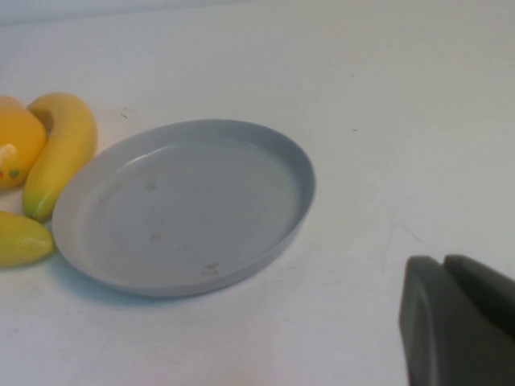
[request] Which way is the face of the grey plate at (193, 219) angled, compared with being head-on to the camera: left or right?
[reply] Left
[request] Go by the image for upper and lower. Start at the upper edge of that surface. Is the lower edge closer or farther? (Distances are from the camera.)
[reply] Closer
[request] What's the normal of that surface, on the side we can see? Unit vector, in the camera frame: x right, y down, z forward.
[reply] (-0.11, -0.77, -0.63)
